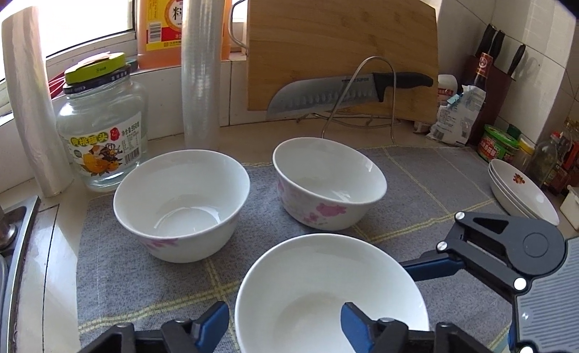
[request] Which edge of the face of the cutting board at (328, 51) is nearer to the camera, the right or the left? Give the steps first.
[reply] Normal (right, down, forward): (0.37, 0.21, -0.90)
Result: The left edge.
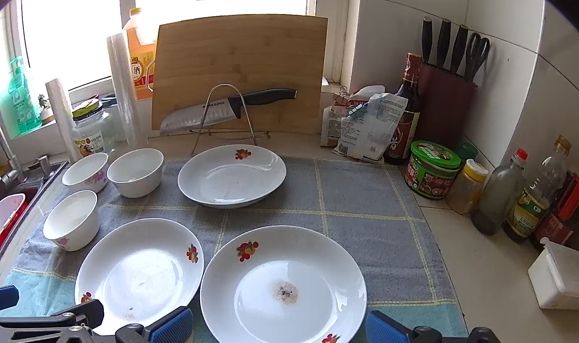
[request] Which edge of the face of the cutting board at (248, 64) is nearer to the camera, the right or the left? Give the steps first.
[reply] Normal (right, down, forward): (-0.07, 0.20, -0.98)
Result: The right edge.
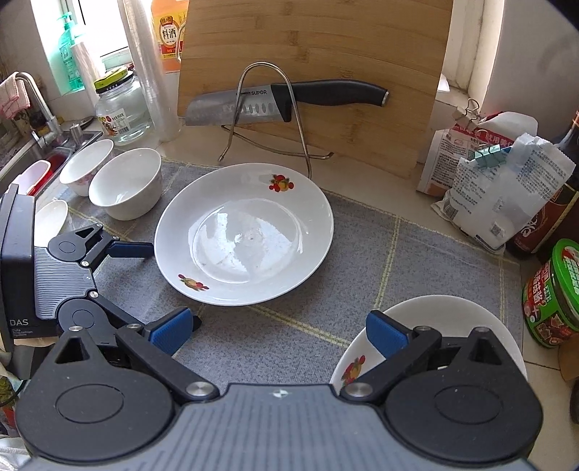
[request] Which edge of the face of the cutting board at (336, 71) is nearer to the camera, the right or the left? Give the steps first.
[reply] Normal (right, down, forward): (-0.47, 0.41, -0.78)
Result: The right edge.
